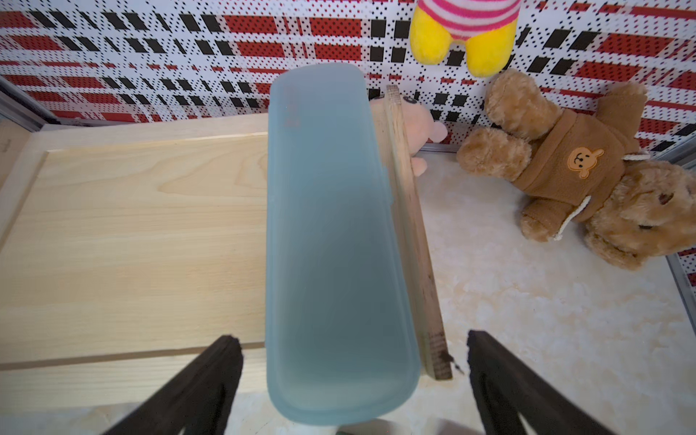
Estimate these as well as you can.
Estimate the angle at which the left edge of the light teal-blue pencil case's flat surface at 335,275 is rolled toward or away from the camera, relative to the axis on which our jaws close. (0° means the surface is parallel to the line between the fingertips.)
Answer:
2° away
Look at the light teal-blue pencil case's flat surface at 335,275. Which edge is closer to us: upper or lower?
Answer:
lower
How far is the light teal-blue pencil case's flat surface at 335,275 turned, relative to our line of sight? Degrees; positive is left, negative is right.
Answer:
5
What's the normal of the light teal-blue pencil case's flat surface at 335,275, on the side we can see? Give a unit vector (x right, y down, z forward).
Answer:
[-0.04, -0.43, -0.90]
